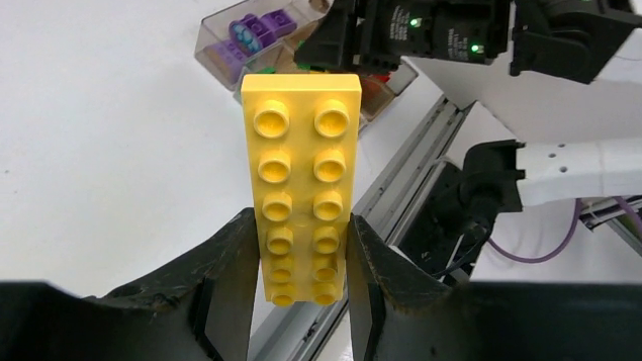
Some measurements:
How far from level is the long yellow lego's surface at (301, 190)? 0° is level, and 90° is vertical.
68 degrees

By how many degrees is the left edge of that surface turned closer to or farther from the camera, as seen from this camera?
0 degrees

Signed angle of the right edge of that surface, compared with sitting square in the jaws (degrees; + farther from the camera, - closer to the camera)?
3

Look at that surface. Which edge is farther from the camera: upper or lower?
lower

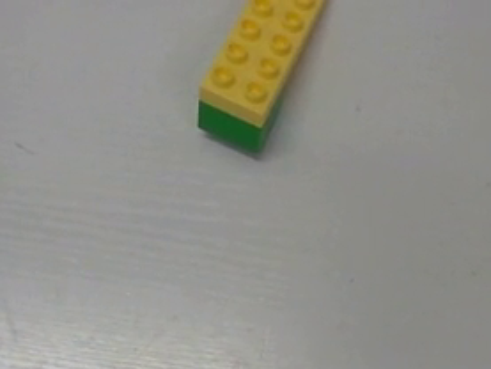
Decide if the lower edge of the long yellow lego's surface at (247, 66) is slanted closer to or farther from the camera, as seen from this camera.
closer

